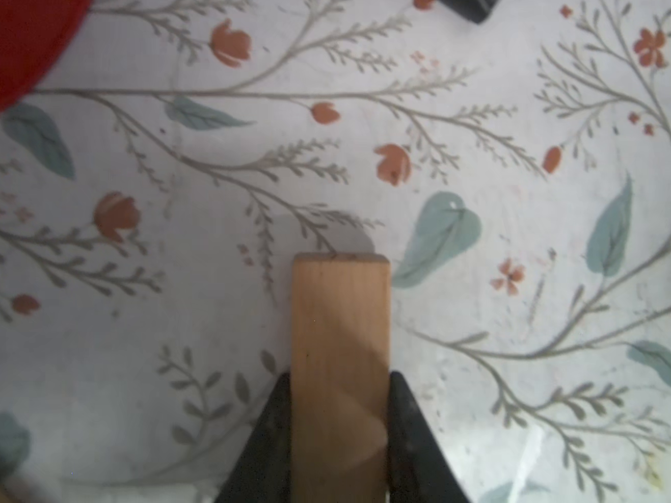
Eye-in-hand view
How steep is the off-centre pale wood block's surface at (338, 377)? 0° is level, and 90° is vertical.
5 deg

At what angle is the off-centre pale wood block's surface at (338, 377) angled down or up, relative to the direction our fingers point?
29 deg up

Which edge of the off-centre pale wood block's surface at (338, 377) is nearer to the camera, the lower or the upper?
the upper edge

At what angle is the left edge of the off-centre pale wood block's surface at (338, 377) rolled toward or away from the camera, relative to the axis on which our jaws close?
3 deg toward the camera

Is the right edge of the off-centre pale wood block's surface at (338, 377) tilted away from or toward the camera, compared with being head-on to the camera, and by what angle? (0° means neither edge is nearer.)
4 deg away from the camera

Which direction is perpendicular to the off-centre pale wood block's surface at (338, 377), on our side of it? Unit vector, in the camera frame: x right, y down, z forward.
[0.05, 0.10, -0.99]

